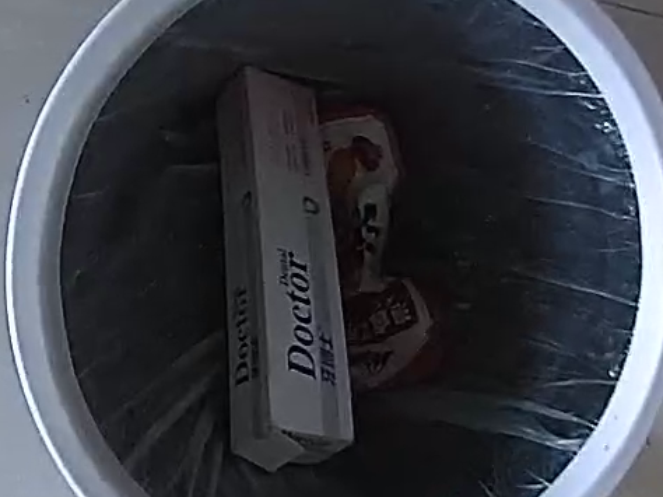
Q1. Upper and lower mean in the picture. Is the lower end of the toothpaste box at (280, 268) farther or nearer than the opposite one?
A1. Nearer

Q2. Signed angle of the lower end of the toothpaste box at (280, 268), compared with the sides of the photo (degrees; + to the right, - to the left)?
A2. 6

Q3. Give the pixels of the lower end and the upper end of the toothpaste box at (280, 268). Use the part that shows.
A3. (296, 469) and (256, 67)

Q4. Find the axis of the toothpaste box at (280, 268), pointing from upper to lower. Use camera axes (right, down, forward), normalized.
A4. x=0.12, y=0.86, z=-0.49

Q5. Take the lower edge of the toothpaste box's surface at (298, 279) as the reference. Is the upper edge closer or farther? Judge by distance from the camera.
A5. Farther

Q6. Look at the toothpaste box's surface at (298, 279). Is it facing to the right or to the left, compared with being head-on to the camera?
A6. To the right

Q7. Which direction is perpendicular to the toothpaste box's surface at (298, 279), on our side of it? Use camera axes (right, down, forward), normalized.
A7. x=0.58, y=-0.47, z=-0.67

